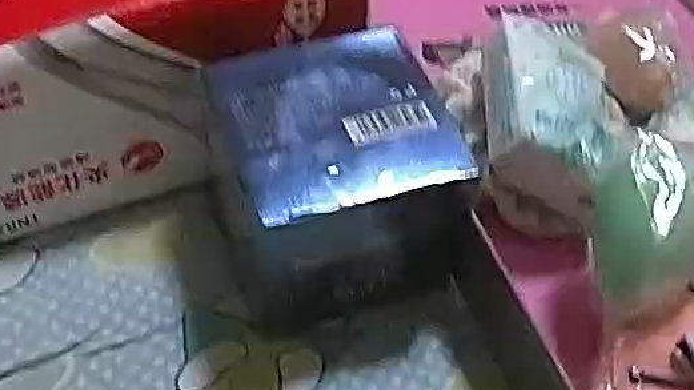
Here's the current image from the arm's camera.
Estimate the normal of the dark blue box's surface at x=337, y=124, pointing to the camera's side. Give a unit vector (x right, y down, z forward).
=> [0.09, -0.60, -0.79]
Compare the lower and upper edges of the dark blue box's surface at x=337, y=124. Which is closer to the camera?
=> lower
